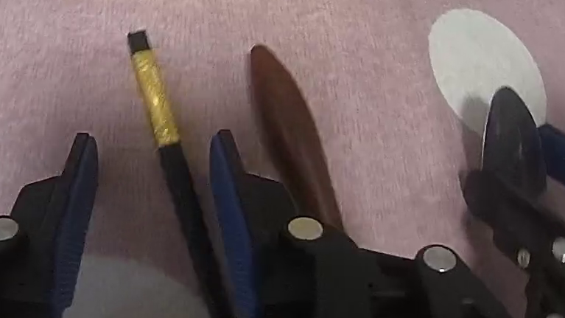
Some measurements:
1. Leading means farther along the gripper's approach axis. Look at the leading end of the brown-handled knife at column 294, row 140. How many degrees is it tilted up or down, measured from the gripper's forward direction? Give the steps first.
Ends: upper column 256, row 44; lower column 328, row 237
Axis, lower to upper (right, down, forward): x=-0.35, y=-0.92, z=0.17
Fingers: x=-0.26, y=-0.52, z=0.81
Result: up by 43°
